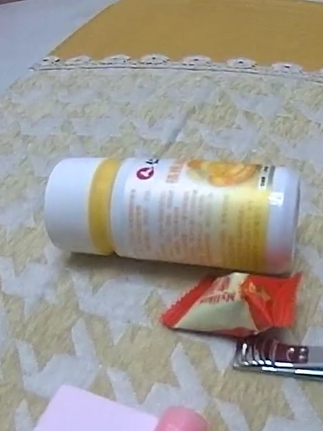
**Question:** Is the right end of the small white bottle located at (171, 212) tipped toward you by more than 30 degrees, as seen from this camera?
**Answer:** Nope

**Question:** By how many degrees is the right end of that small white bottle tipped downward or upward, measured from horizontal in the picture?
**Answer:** 4 degrees down

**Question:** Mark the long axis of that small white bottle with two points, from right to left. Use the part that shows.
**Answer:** (298, 224) and (44, 207)

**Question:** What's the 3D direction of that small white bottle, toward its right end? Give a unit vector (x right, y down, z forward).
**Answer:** (0.95, 0.06, -0.30)

